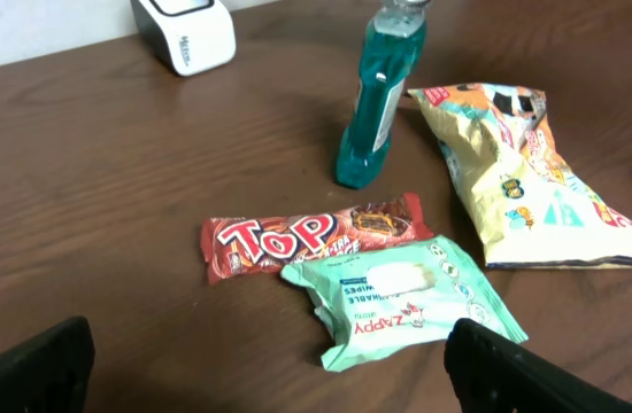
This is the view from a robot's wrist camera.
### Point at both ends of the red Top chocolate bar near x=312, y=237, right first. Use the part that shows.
x=428, y=216 and x=202, y=256

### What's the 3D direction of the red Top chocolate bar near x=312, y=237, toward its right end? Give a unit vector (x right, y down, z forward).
[0.95, -0.16, 0.28]

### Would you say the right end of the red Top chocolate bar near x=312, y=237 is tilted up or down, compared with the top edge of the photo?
Up.

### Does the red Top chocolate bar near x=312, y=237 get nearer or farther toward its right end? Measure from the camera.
Farther.

